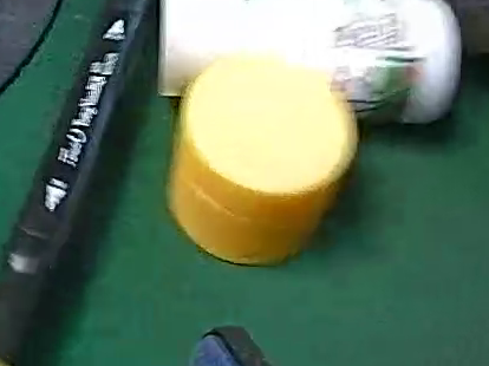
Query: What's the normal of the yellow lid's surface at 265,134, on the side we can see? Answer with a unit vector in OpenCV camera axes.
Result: (0.12, -0.52, -0.84)
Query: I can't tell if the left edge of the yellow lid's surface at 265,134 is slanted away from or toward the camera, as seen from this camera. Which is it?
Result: toward
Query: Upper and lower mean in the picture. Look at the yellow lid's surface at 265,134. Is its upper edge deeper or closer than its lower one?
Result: deeper
